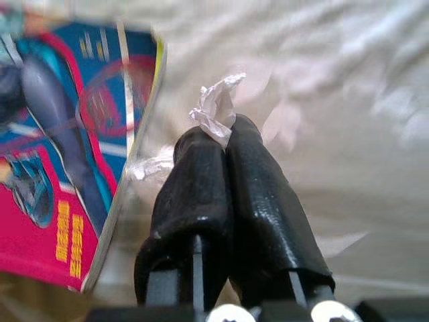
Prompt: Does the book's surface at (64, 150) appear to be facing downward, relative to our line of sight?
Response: No.

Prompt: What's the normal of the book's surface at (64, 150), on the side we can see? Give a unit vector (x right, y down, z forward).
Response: x=0.08, y=-0.23, z=-0.97

